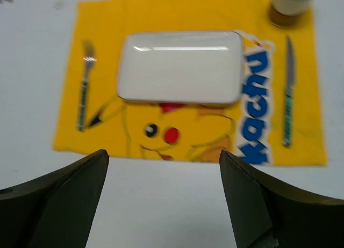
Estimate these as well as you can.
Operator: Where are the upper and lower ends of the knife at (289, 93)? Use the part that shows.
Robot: (291, 35) and (286, 146)
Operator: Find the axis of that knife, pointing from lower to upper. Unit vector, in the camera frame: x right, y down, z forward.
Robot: (0.14, -0.97, 0.20)
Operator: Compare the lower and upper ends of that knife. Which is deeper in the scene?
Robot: upper
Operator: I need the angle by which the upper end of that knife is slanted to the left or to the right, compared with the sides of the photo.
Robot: 3 degrees right
